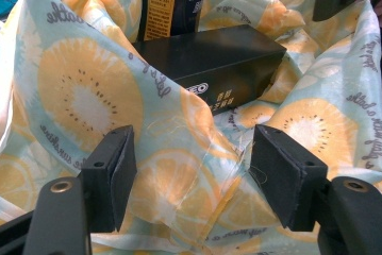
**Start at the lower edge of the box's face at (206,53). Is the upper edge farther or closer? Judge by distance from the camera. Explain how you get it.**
Normal (right, down, forward): (0.19, -0.63, -0.75)
Result: Farther.

